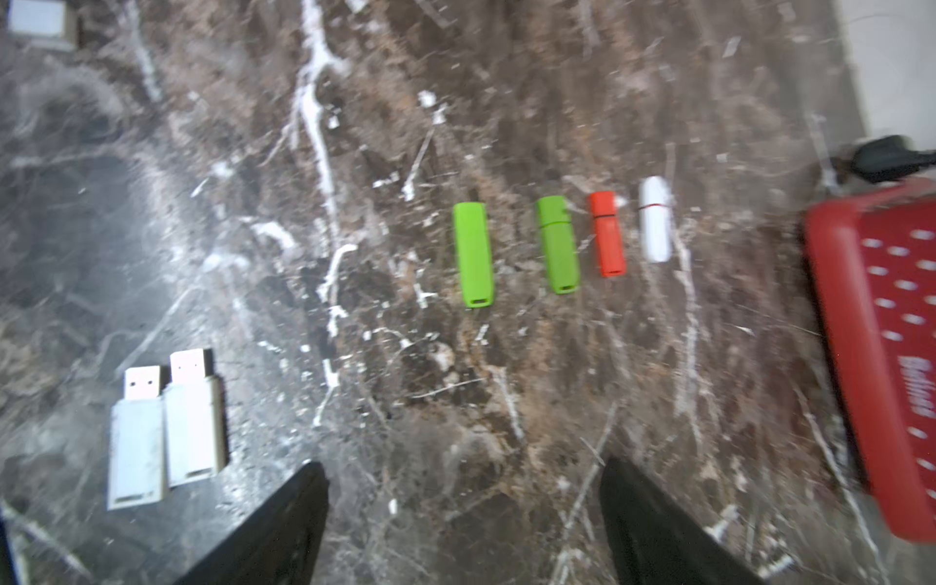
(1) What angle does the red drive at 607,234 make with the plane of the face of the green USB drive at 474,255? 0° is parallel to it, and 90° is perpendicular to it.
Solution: 0°.
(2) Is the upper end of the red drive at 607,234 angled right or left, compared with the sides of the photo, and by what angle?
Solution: 8° left.
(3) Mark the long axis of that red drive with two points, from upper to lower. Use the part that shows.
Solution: 601,190 and 614,276
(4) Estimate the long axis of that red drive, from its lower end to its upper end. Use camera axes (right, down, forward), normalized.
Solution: (-0.13, -0.99, 0.06)
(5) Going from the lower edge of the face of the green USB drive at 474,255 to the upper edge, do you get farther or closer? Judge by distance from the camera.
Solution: Farther.
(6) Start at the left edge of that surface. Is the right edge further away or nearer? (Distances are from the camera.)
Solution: Further away.
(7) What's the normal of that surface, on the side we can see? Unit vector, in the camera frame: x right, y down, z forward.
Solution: (0.28, -0.10, -0.96)
